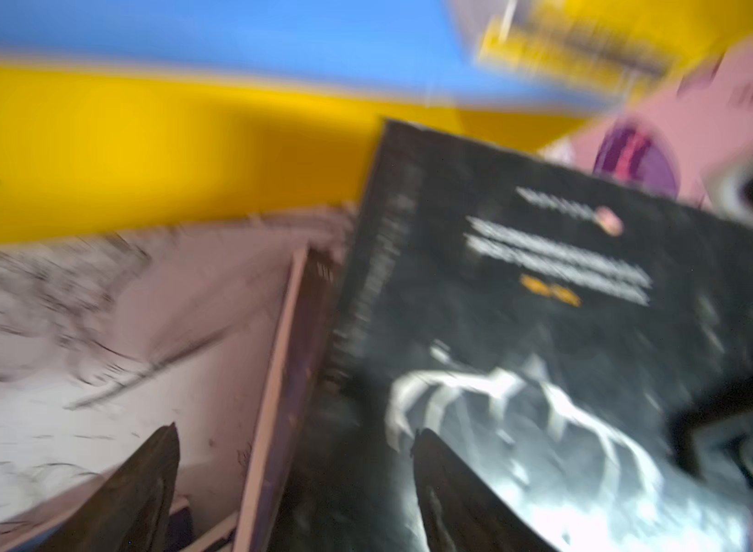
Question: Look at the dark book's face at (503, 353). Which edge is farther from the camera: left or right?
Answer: the right edge

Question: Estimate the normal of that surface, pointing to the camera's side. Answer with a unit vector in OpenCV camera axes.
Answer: (0.26, -0.13, -0.96)

